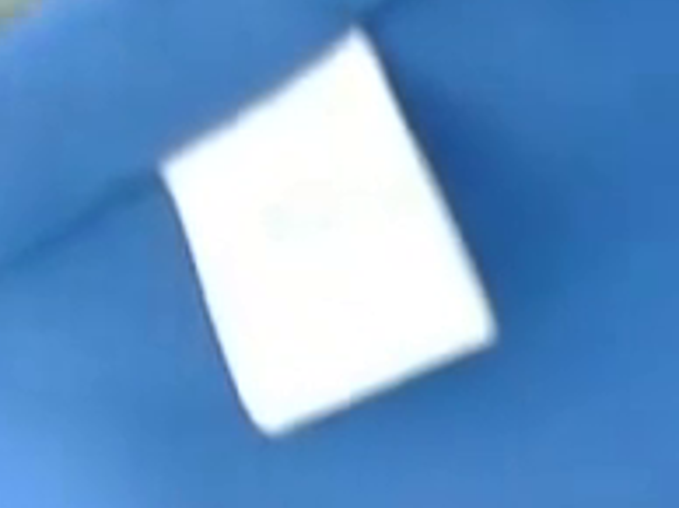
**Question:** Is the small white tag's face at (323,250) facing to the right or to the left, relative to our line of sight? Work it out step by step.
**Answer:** Normal (right, down, forward): (-0.26, 0.42, -0.87)
Result: to the left

